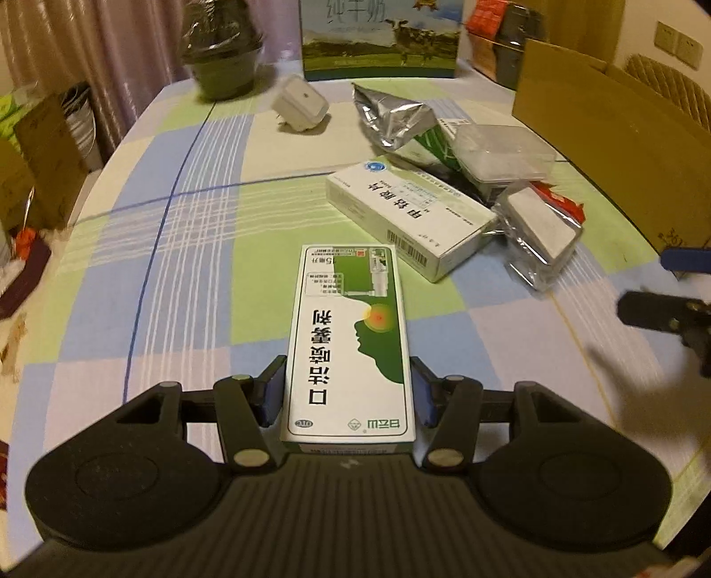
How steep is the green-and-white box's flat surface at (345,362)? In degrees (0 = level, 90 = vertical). 4°.
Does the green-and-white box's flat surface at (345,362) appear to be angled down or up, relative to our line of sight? Up.
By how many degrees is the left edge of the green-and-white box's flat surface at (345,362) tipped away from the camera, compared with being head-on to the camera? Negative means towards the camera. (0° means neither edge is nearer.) 0
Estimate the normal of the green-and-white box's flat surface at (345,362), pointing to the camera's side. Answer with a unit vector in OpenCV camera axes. (0.02, -0.65, -0.76)
